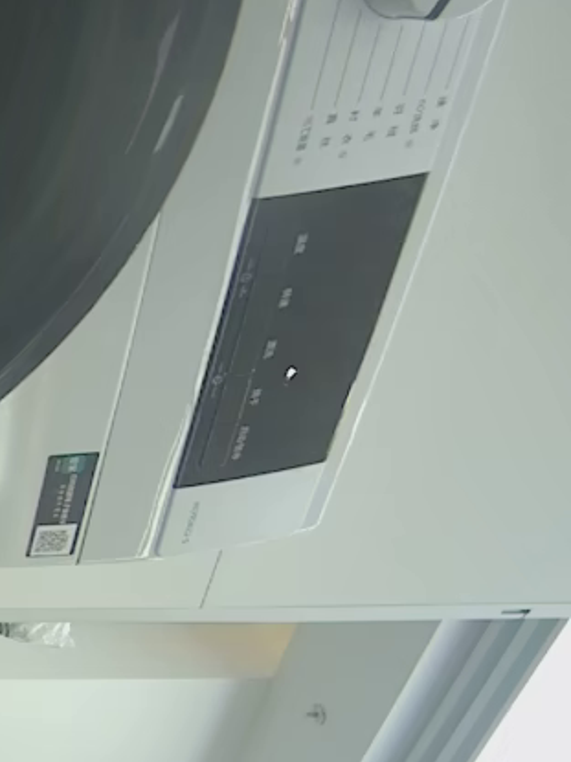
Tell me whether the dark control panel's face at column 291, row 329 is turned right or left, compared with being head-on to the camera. right
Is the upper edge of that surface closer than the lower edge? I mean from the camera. yes
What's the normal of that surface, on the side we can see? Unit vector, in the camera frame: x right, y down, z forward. x=0.53, y=0.48, z=-0.70
